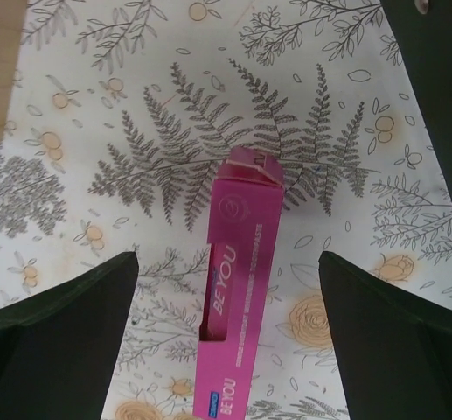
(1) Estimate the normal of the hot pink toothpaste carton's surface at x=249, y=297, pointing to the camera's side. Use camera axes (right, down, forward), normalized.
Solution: (-0.18, 0.36, -0.92)
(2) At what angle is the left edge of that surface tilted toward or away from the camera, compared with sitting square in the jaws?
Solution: Away from the camera by 9 deg.
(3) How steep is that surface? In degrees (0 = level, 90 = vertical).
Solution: 2 deg.
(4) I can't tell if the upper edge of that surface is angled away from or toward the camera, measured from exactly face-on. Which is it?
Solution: Toward the camera.
